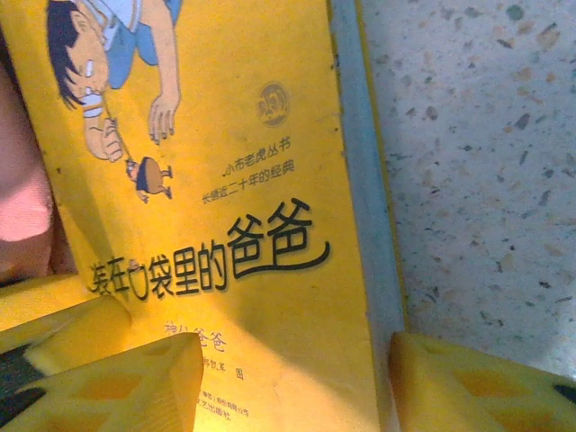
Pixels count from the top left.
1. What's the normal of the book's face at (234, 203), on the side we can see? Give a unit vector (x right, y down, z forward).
(-0.55, 0.21, -0.81)
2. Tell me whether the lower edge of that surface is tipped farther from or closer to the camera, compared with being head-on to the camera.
farther
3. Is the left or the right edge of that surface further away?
left
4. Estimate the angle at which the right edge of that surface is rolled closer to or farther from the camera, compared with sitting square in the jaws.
closer by 33 degrees
